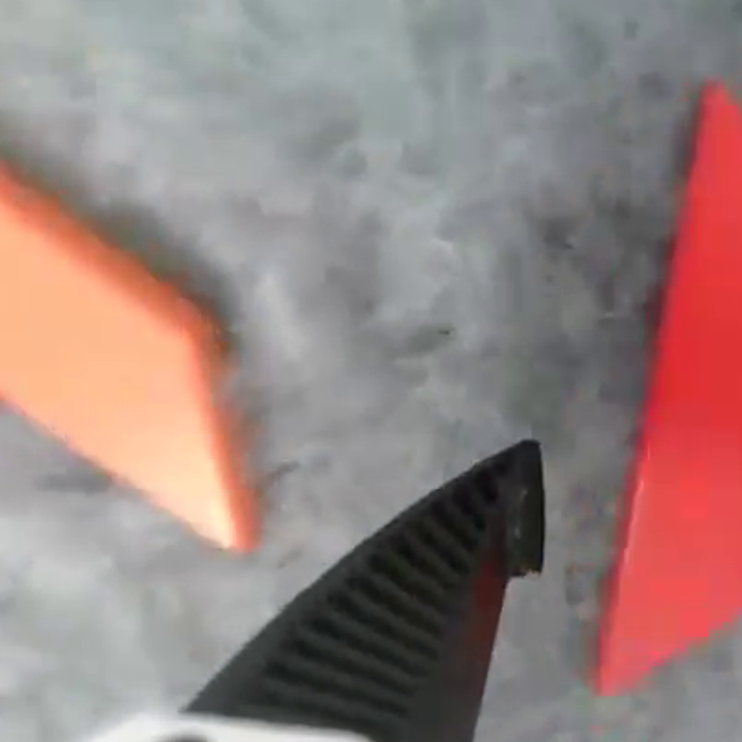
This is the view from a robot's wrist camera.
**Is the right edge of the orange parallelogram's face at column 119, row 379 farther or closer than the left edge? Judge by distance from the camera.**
Closer

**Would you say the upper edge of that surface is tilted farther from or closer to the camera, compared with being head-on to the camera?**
Closer to the camera

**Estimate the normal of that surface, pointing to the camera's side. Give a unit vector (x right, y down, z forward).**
[-0.28, 0.33, -0.90]

